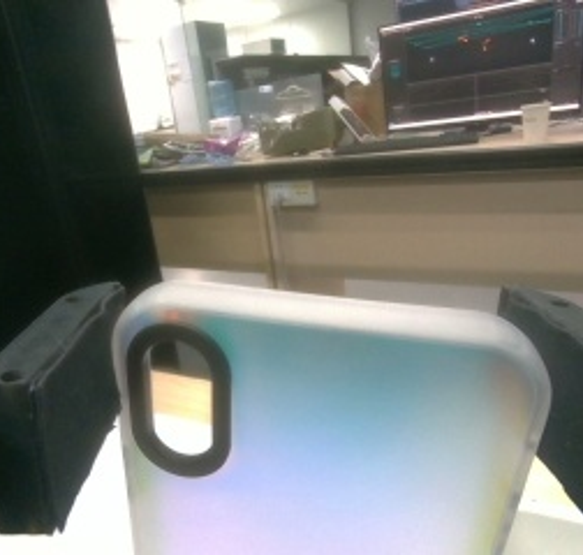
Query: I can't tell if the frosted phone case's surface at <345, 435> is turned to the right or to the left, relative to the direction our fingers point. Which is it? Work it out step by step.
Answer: Normal (right, down, forward): [-0.10, 0.29, -0.95]
Fingers: [-0.06, -0.29, 0.95]
Result: To the left
